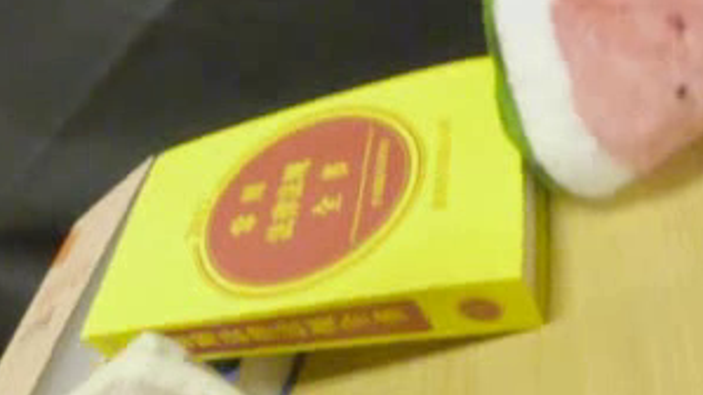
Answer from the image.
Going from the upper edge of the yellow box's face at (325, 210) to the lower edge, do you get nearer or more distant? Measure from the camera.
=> nearer
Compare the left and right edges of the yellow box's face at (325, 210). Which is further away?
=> left
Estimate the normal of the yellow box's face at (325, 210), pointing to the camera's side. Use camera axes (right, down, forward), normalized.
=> x=-0.49, y=-0.63, z=-0.60
